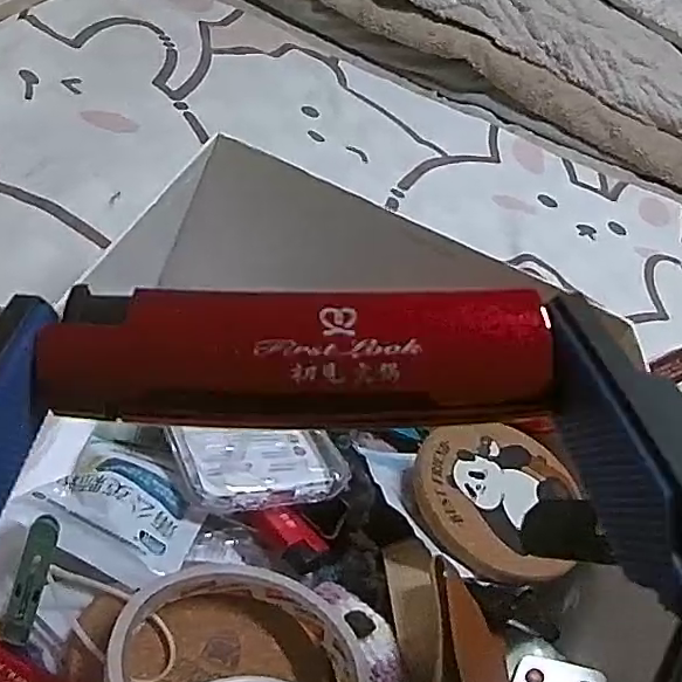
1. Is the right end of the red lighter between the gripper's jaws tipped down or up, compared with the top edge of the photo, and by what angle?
down by 1°
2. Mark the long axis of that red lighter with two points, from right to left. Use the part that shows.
(552, 358) and (36, 345)
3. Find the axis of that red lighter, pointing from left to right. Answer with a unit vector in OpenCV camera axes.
[1.00, 0.01, 0.04]
